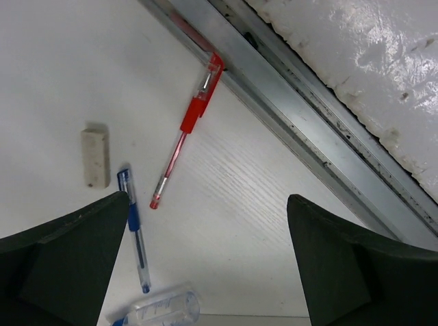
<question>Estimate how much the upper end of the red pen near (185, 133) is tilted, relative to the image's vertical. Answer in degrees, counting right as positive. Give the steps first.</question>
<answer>Ends: upper (221, 56); lower (150, 207)
Result: 25</answer>
